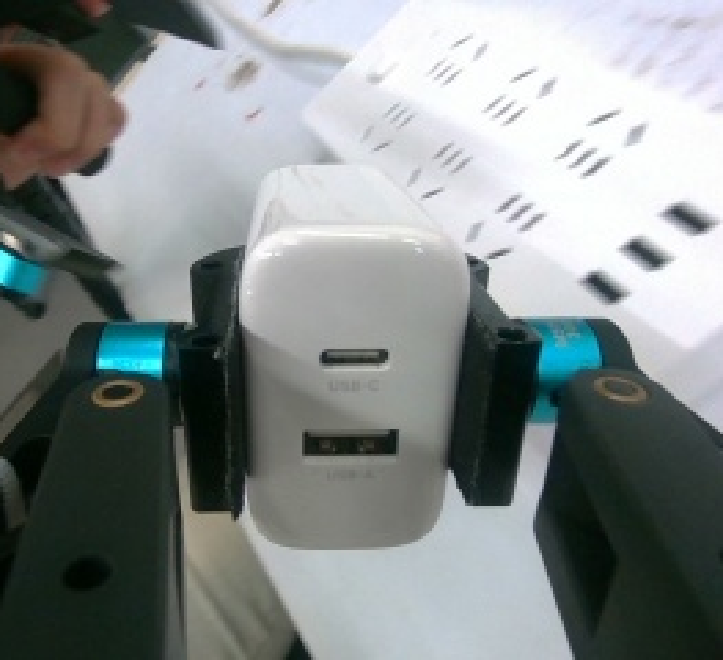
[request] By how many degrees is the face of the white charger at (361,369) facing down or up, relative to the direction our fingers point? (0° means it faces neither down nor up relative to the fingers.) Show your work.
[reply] Normal (right, down, forward): x=0.14, y=0.42, z=-0.90
Fingers: x=-0.12, y=-0.31, z=0.94
Result: 7° down
